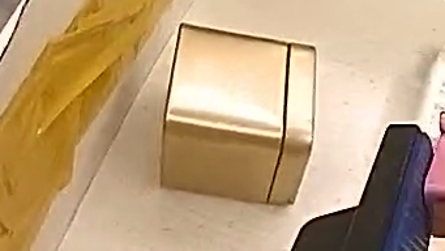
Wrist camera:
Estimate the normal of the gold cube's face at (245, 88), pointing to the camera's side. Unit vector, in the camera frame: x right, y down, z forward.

[0.11, -0.51, -0.85]

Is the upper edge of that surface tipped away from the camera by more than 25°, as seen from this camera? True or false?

true

